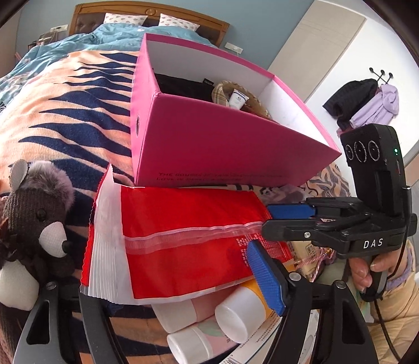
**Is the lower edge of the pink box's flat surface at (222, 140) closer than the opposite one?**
no

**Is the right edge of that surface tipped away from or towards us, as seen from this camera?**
away from us

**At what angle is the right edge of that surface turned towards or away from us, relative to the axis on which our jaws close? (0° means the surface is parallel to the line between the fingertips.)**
away from us by 14°

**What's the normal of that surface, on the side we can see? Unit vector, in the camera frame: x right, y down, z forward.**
(0.27, 0.85, -0.46)

